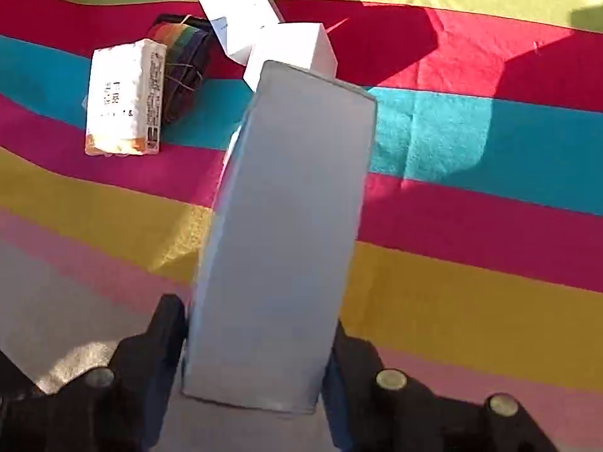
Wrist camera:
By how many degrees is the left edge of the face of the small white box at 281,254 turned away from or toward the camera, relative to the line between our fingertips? Toward by 3°.
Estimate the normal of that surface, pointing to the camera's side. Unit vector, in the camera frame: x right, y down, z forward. x=0.19, y=-0.19, z=-0.96
